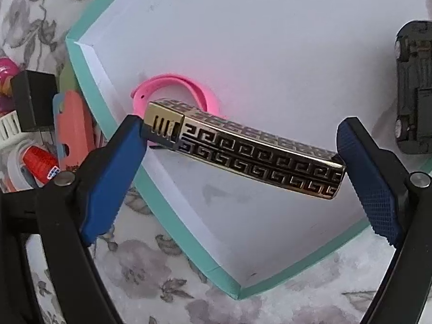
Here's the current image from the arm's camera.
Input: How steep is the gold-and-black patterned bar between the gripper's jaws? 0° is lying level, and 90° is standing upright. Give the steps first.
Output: Ends: right (342, 181); left (145, 111)
Axis, left to right (right, down, forward): (0.93, 0.36, -0.08)
Up: (-0.35, 0.16, -0.92)
Result: 11°.
